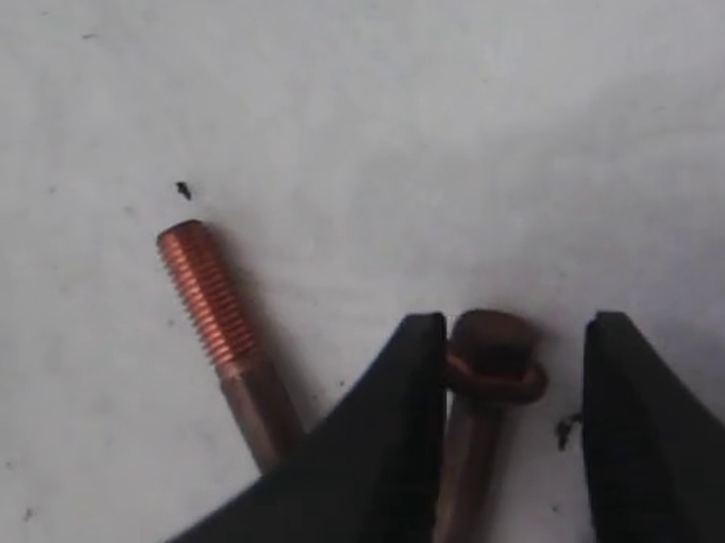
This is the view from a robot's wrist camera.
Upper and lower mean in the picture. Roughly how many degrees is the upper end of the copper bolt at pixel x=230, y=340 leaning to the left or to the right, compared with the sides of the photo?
24° left
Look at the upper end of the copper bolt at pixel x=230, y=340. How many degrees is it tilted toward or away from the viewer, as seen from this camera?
2° away
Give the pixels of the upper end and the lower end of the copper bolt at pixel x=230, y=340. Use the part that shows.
x=177, y=225 and x=284, y=460
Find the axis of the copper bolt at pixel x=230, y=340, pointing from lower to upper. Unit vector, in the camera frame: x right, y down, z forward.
x=-0.44, y=-0.90, z=0.04
